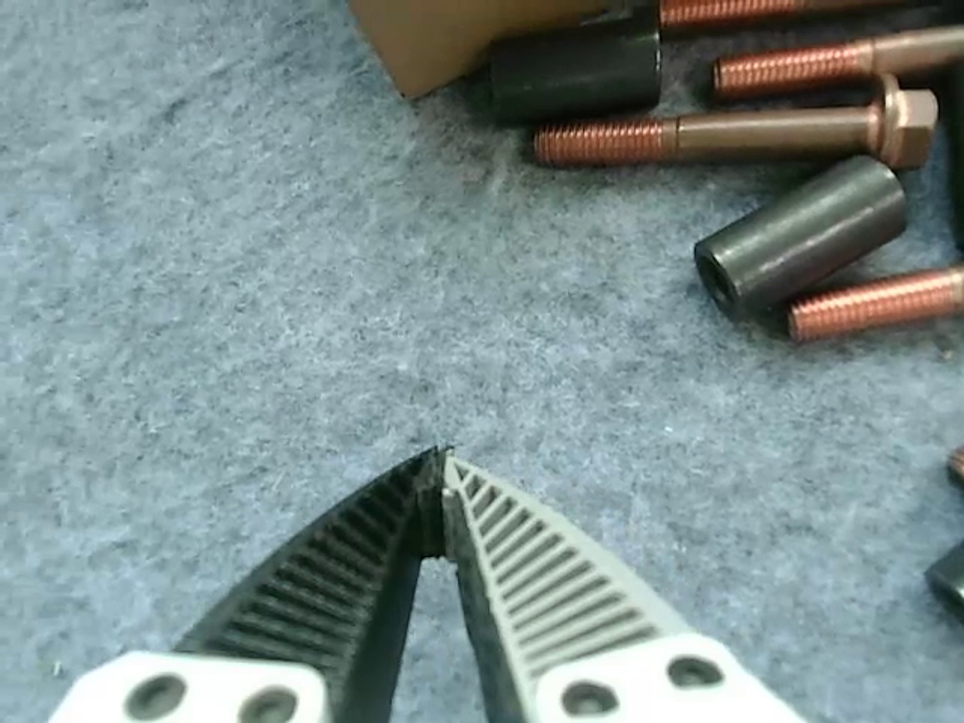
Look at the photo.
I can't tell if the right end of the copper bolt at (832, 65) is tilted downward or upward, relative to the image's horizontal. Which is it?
Up
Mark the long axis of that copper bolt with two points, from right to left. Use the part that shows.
(963, 45) and (715, 85)
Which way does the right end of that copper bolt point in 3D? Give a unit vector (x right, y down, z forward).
[0.94, -0.05, -0.34]
